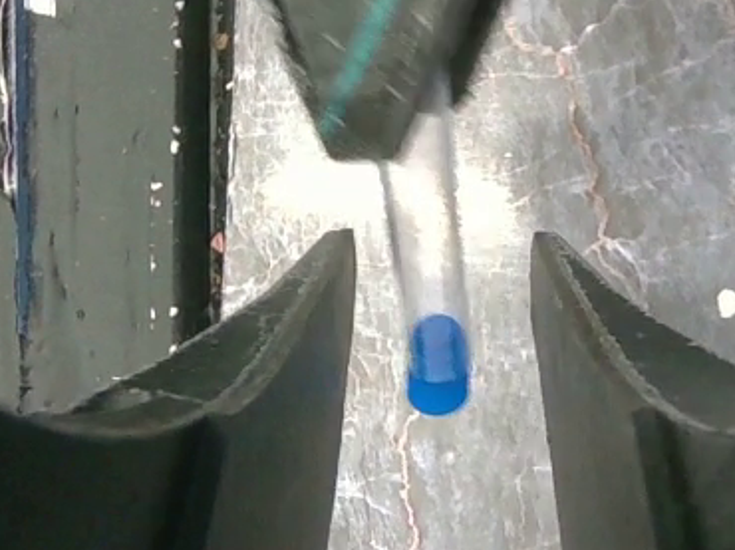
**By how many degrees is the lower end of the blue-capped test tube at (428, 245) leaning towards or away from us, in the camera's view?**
39 degrees away

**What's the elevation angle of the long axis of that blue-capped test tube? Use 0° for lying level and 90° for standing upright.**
24 degrees

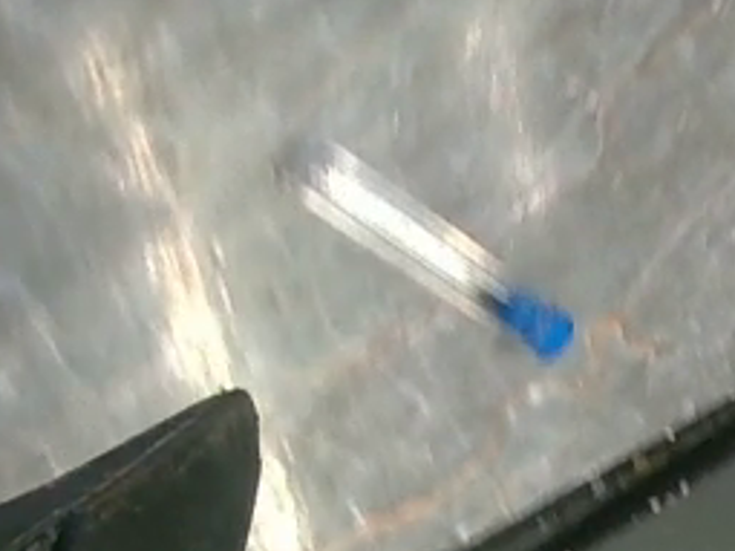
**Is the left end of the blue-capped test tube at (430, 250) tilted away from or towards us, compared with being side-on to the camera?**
towards

